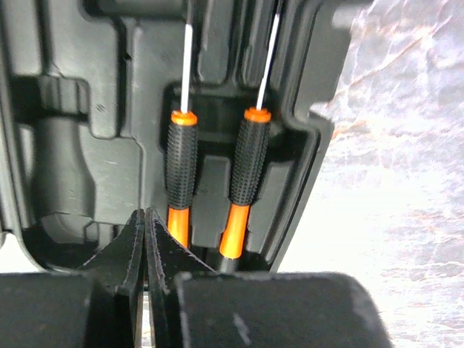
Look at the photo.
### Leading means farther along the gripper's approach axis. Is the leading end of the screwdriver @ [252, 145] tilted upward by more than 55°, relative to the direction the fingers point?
yes

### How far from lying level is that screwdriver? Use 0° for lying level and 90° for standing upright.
0°

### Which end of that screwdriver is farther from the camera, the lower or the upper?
lower

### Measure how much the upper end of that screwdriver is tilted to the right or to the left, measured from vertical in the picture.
right by 11°

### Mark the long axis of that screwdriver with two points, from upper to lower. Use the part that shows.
[279, 0] and [226, 273]

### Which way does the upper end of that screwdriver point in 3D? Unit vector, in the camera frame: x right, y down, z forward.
x=0.15, y=-0.91, z=-0.40

